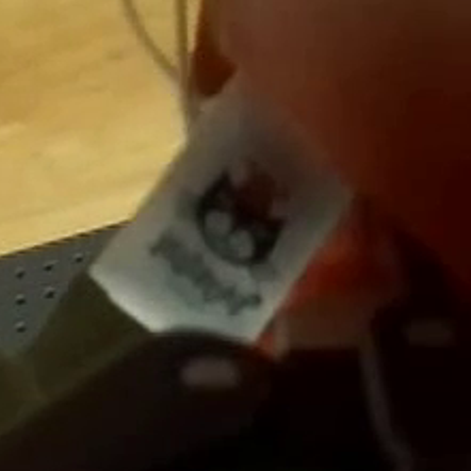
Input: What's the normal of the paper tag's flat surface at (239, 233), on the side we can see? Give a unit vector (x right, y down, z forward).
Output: x=-0.35, y=-0.13, z=-0.93
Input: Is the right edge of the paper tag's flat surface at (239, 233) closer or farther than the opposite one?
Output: Closer.
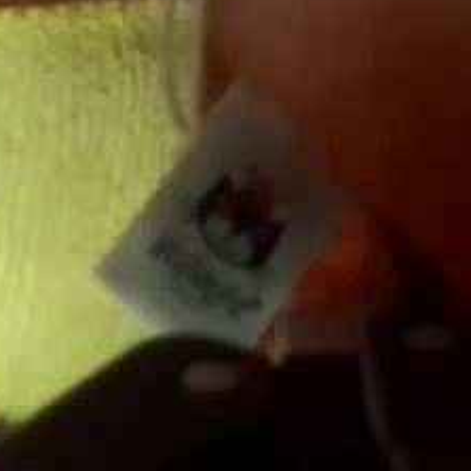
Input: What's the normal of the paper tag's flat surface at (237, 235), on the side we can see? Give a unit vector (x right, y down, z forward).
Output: x=-0.22, y=-0.22, z=-0.95
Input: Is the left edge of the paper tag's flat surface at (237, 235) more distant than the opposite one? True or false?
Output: True.
